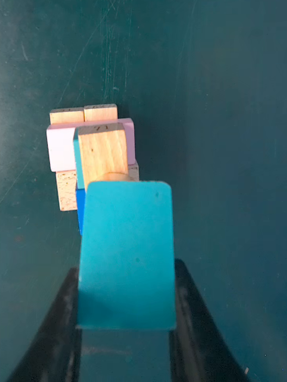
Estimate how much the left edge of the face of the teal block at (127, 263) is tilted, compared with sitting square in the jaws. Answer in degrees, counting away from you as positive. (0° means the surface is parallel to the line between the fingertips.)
0

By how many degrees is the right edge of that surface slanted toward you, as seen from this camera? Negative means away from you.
-3

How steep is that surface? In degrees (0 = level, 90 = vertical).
36°.

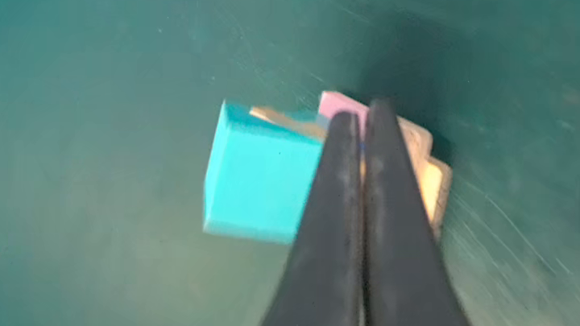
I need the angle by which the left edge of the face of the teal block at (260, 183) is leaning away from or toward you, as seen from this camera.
4° toward me.

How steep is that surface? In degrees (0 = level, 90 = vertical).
45°.

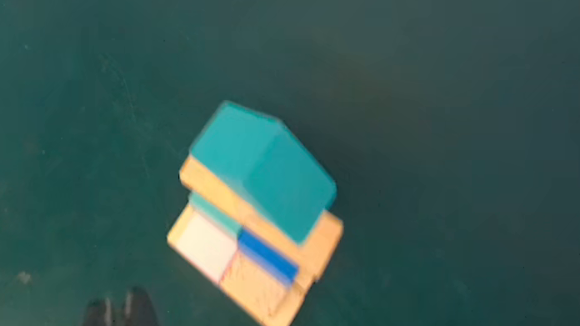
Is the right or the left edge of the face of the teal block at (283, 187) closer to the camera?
The left edge.

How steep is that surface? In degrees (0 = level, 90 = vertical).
46°.

